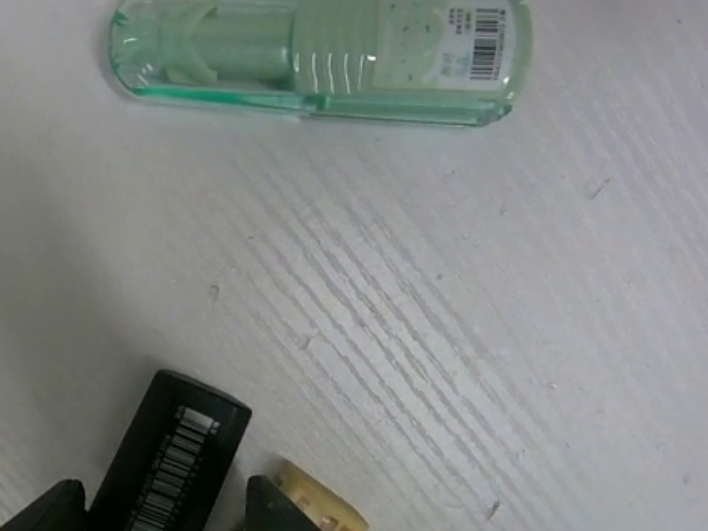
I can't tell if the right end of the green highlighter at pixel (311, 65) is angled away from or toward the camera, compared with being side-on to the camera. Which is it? Away
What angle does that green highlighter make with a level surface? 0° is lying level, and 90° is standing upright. 4 deg
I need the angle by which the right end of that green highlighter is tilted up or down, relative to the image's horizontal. Down by 3 deg
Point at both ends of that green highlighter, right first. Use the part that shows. (526, 77) and (110, 55)
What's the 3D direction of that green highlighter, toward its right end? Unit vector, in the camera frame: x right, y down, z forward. (0.97, 0.07, 0.22)
